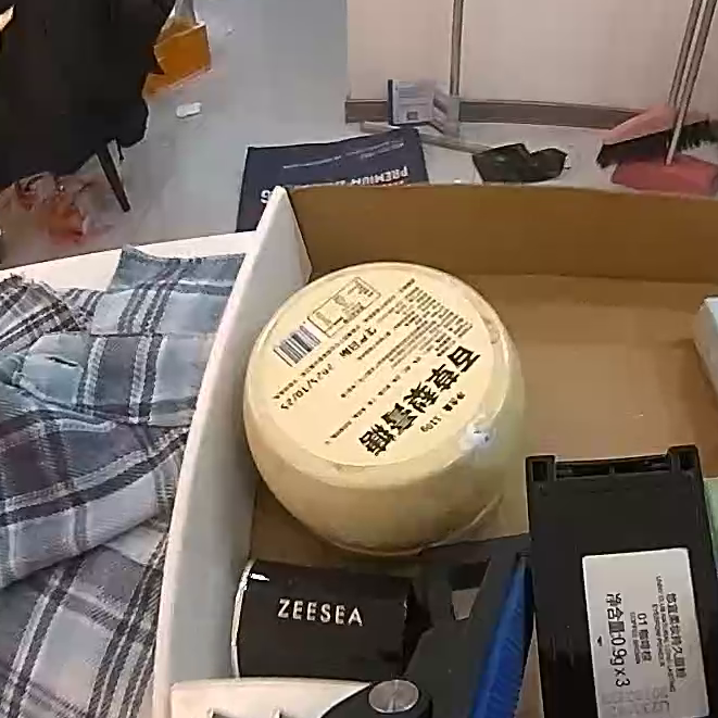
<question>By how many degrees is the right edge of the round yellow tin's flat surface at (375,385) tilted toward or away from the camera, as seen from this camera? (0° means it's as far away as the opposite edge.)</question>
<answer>8° toward</answer>
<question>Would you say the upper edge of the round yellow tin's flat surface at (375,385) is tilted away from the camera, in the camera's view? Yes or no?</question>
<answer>Yes</answer>
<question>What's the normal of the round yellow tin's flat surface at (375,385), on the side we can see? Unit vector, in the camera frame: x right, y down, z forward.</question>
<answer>(-0.13, -0.57, -0.81)</answer>
